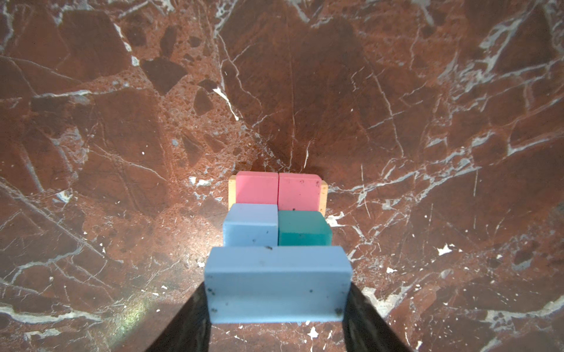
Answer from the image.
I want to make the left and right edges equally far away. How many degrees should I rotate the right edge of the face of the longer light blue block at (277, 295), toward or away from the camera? turn it 2 degrees toward the camera
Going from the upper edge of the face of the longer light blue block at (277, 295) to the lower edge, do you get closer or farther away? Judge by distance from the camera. farther away
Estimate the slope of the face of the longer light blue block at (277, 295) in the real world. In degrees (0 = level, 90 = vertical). 3 degrees
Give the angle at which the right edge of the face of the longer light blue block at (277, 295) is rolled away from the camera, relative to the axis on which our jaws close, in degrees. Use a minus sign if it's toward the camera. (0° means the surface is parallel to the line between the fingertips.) 0
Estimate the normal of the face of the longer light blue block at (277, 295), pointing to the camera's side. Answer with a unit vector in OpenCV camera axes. [0.05, 0.28, -0.96]
